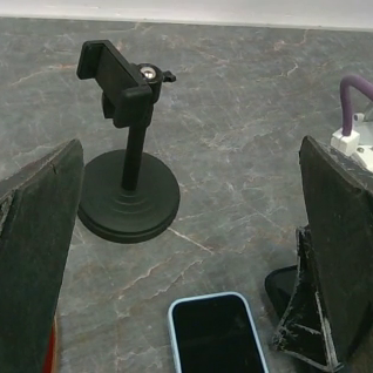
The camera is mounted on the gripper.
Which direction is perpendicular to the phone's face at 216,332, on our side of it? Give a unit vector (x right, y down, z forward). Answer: x=0.16, y=-0.59, z=-0.79
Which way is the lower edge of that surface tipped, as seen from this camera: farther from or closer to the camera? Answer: Closer
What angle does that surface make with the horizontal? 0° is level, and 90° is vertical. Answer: 1 degree
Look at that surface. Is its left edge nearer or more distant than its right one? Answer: Nearer
